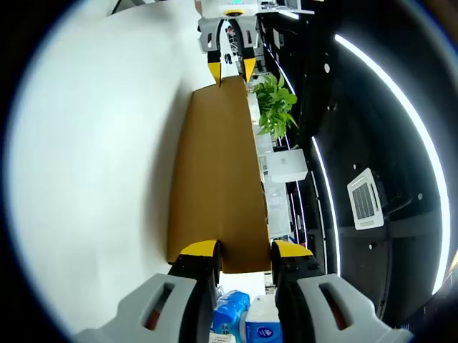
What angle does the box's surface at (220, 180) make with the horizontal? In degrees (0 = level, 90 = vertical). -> 86°.
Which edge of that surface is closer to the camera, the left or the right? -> Right.
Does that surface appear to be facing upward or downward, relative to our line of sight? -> Up.
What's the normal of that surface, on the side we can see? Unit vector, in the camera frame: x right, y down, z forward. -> [-0.35, -0.44, -0.83]
